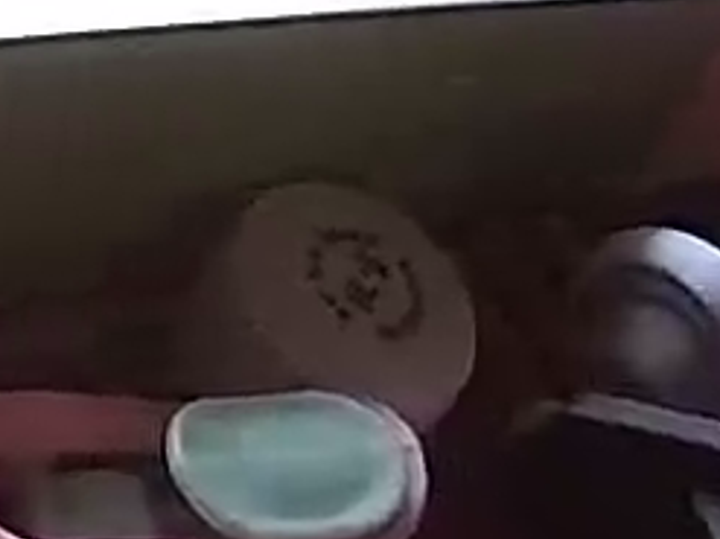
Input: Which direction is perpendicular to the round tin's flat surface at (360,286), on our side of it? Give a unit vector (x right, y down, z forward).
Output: x=0.46, y=-0.60, z=-0.65
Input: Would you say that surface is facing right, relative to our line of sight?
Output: yep
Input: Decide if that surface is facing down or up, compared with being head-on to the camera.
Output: up
